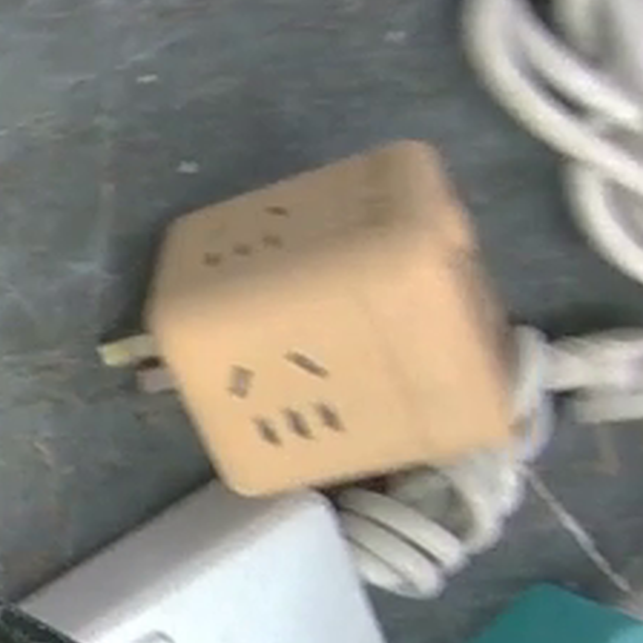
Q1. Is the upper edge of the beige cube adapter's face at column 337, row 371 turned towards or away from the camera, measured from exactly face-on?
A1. towards the camera

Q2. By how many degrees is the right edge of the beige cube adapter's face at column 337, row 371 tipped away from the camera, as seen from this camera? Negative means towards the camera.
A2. 0

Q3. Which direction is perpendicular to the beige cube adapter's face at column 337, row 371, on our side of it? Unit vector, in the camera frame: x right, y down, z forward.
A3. x=0.00, y=0.49, z=-0.87

